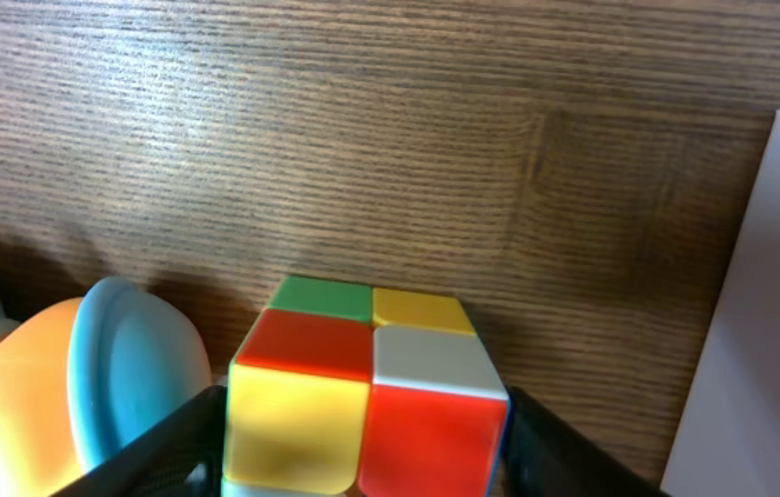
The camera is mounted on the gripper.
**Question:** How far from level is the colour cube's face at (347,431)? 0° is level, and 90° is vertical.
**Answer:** 2 degrees

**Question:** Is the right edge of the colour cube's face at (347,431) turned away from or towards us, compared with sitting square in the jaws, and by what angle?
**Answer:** 0 degrees

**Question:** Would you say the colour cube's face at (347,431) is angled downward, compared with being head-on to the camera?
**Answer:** yes

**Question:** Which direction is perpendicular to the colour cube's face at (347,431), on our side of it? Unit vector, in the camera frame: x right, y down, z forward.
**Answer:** (0.05, 0.21, -0.98)

